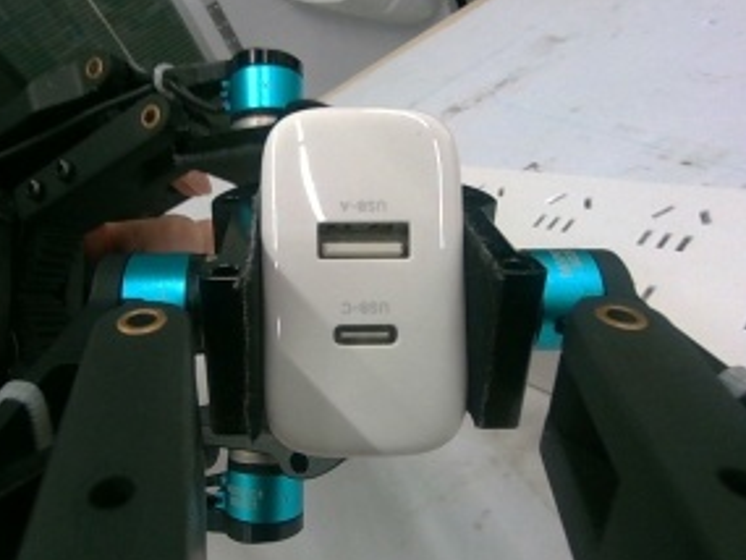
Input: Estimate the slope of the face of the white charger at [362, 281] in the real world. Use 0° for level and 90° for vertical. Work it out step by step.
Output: Normal (right, down, forward): [0.13, -0.02, -0.99]
Up: [-0.38, -0.72, -0.58]
Result: 58°
